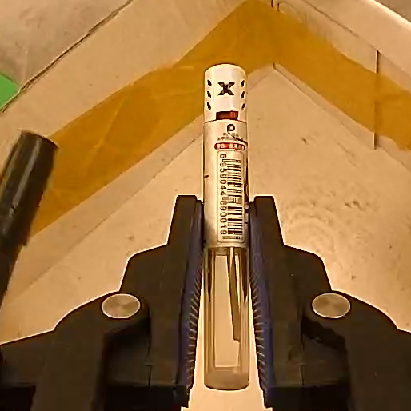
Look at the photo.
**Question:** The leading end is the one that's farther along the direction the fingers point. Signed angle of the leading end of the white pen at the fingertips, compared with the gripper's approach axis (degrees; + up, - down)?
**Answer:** 50

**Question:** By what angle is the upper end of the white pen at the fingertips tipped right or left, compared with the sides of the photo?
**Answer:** 1° left

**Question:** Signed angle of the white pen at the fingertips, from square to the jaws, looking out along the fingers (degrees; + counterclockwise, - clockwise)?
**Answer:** 1

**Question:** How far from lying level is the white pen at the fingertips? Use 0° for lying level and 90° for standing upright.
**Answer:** 9°

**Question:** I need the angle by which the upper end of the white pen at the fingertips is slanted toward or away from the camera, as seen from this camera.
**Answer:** 9° away from the camera

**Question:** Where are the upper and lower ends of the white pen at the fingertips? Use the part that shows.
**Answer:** [224, 63] and [229, 391]

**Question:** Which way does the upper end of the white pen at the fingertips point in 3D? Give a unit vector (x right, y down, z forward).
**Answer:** (0.00, -0.98, 0.19)

